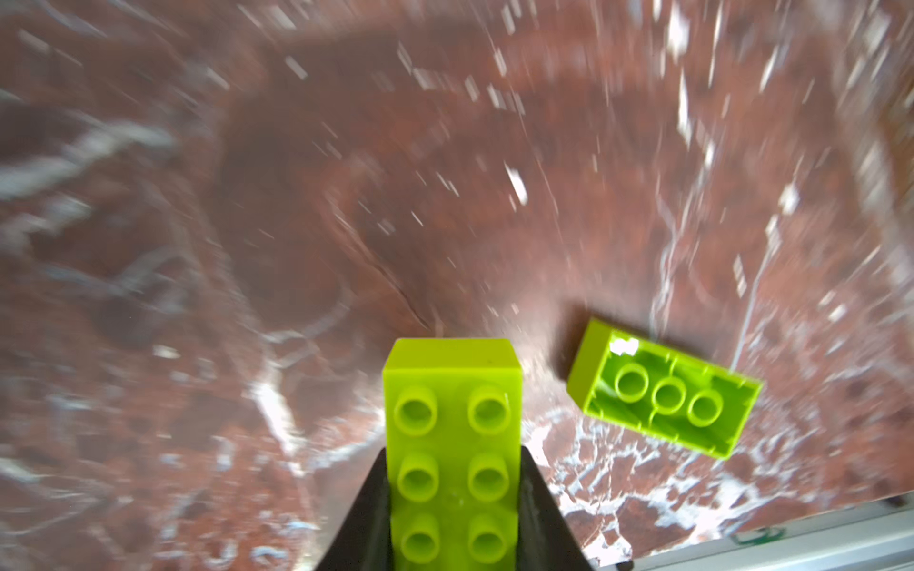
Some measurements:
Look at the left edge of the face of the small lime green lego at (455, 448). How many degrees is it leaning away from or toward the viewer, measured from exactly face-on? 3 degrees toward the viewer
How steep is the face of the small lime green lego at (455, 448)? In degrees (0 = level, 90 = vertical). 2 degrees
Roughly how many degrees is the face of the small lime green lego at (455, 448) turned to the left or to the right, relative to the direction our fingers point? 2 degrees to the right
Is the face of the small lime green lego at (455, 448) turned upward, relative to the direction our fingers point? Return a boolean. true
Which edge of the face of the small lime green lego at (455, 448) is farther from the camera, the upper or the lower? the lower edge
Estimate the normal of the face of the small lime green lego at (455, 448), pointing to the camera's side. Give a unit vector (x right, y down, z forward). (0.05, 0.18, -0.98)
